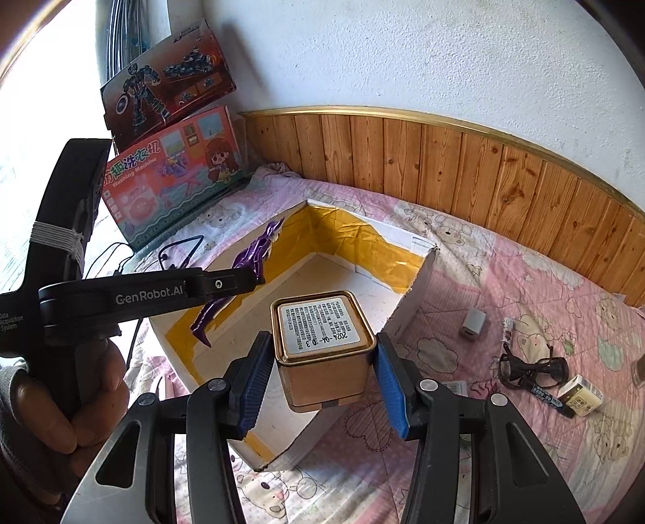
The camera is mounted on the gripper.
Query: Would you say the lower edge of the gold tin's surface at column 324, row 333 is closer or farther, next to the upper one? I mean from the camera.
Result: closer
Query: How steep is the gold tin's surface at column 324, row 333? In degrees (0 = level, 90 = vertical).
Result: 12 degrees
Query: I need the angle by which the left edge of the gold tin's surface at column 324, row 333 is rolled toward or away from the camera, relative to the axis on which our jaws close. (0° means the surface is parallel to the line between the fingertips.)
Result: 1 degree away from the camera
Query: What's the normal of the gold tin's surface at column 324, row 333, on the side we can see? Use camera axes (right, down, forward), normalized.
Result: [-0.01, -0.85, -0.53]
